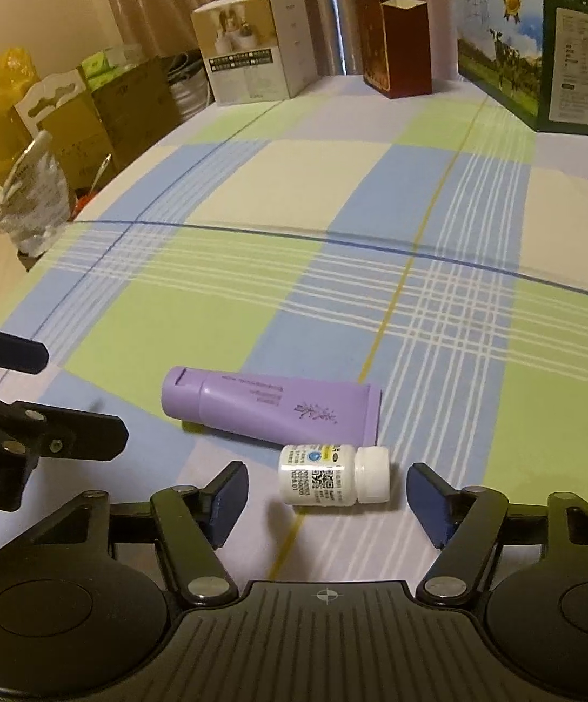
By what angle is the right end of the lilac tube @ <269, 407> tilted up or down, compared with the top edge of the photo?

Down by 7 deg.

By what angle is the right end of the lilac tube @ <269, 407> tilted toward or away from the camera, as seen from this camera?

Toward the camera by 8 deg.

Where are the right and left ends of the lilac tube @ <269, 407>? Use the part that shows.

<378, 421> and <161, 392>

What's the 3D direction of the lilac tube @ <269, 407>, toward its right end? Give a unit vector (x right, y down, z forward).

[0.99, 0.12, -0.08]

